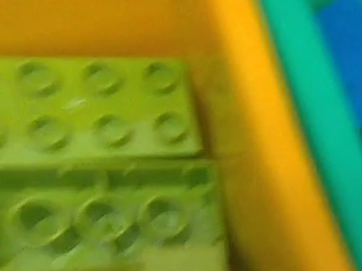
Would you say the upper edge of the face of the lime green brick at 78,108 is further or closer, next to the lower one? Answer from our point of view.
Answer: Further.
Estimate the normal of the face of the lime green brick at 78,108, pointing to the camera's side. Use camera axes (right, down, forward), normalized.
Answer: x=0.01, y=-0.43, z=-0.90
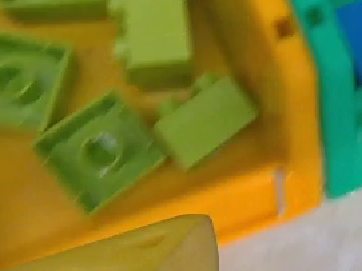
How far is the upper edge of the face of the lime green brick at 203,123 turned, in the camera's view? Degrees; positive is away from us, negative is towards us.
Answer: 6
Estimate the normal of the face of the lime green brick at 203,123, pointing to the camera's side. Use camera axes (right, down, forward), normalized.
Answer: x=-0.01, y=-0.08, z=-1.00
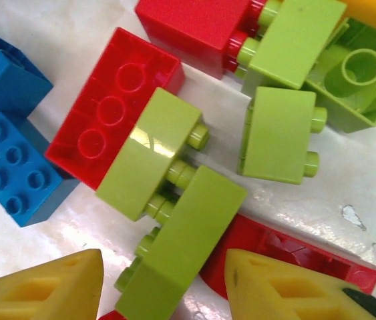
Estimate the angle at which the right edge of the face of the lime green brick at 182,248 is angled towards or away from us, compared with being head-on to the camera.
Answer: Towards by 7°.
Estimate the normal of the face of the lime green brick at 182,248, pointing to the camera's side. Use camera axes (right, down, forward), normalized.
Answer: x=-0.09, y=0.01, z=-1.00
